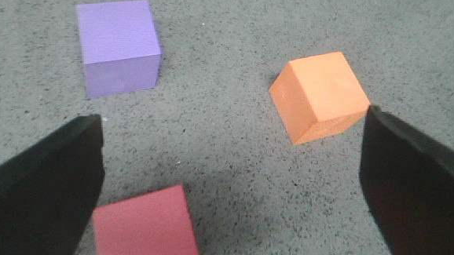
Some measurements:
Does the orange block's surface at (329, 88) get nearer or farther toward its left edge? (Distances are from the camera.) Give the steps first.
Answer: Normal (right, down, forward): (0.23, -0.39, -0.89)
Result: nearer
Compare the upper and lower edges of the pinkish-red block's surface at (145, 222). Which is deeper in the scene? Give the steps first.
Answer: Normal (right, down, forward): (0.21, -0.38, -0.90)
Result: upper
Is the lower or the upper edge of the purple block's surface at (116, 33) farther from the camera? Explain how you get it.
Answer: Normal (right, down, forward): (0.22, -0.40, -0.89)
Result: upper
